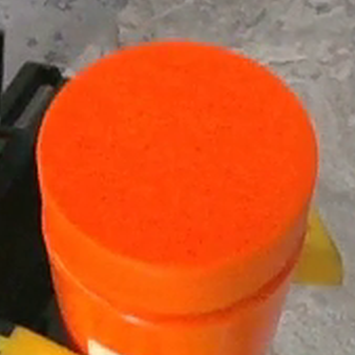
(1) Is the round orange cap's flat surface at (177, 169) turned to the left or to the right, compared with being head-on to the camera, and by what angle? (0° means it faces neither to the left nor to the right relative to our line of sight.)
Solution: To the right by 5 degrees
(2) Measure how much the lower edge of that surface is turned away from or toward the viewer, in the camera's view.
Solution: Toward the viewer by 31 degrees
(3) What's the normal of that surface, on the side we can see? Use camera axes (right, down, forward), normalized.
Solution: x=0.07, y=-0.50, z=-0.86
